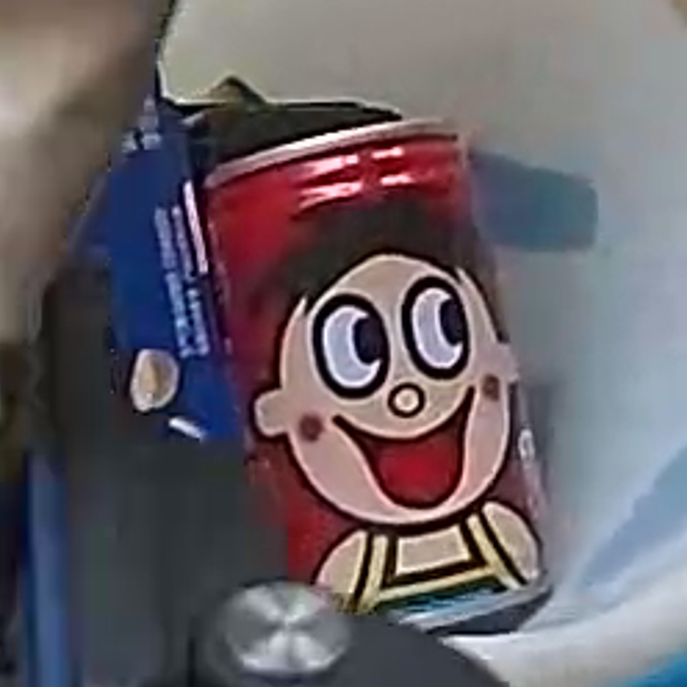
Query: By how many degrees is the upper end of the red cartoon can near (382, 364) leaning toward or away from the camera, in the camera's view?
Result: 3° away from the camera
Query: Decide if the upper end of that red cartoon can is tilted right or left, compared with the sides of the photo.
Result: left
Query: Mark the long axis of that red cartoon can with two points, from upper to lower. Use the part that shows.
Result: (304, 88) and (455, 639)
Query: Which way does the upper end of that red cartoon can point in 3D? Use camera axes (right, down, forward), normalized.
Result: (-0.27, -0.96, 0.07)
